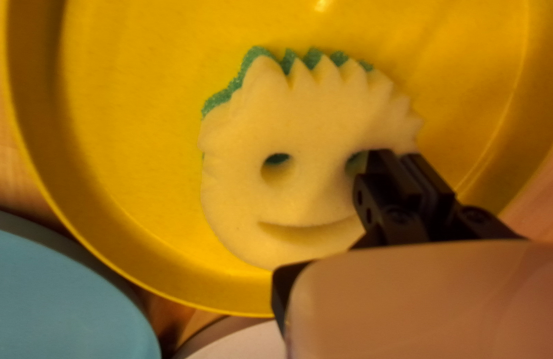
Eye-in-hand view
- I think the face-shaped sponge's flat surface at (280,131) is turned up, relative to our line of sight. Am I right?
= No.
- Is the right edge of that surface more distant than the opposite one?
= Yes.
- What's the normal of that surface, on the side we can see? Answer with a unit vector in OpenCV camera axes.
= (0.18, 0.44, -0.88)
